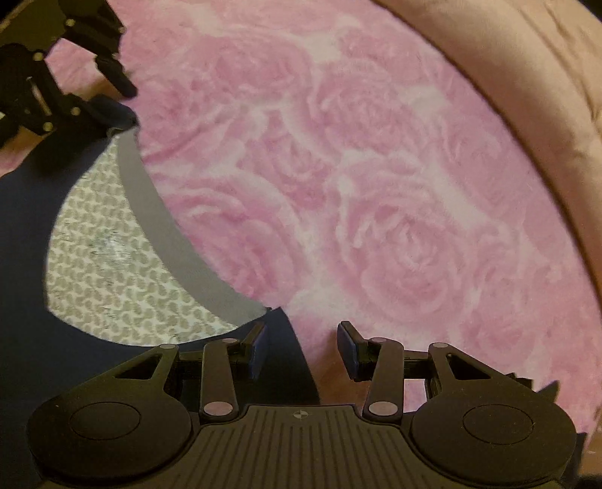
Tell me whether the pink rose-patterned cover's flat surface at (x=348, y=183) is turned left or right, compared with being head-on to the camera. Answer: right
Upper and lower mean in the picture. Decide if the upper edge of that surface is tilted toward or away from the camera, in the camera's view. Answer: away
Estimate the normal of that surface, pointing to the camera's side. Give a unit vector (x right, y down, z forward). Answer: (0.18, -0.27, -0.95)
